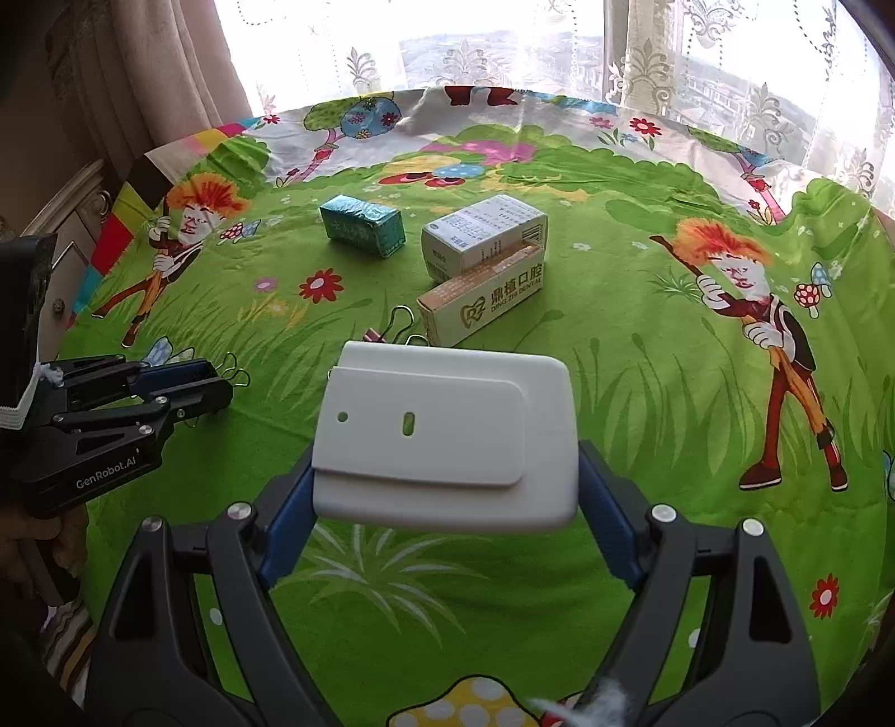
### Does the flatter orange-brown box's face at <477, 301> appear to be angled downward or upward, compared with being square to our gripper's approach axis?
Down

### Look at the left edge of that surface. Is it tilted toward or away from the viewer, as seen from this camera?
Toward

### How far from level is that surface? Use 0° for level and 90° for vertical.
84 degrees

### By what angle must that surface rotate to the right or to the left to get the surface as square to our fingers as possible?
Turn it left by 39 degrees

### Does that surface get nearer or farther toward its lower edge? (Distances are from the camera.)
Farther

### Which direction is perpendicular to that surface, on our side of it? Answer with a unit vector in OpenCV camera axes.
[0.58, 0.56, -0.59]

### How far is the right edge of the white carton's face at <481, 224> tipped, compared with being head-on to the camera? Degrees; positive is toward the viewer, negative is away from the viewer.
5

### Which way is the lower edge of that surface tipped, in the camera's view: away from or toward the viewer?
Toward

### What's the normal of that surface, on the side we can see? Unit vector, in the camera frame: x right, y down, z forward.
[-0.11, -0.59, -0.80]

